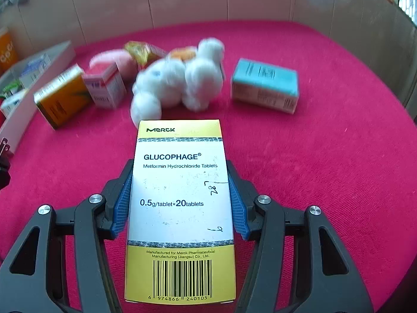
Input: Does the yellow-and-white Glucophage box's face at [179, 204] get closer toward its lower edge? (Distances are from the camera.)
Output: yep
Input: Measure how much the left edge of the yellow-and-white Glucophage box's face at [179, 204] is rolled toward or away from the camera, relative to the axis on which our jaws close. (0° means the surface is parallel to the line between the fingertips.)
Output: 2 deg away
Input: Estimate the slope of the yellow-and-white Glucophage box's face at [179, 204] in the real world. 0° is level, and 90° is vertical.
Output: 7 deg
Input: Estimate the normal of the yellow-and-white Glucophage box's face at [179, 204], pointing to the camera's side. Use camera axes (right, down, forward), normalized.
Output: [0.11, -0.49, -0.86]
